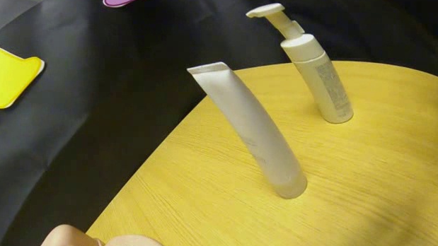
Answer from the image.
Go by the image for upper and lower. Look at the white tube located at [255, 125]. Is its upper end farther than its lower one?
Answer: No
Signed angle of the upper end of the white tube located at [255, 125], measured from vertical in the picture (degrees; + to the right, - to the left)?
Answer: -35
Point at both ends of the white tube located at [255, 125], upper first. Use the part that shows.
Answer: [202, 60] and [296, 196]
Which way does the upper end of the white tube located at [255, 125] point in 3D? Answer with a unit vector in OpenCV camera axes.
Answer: [-0.54, -0.74, -0.40]
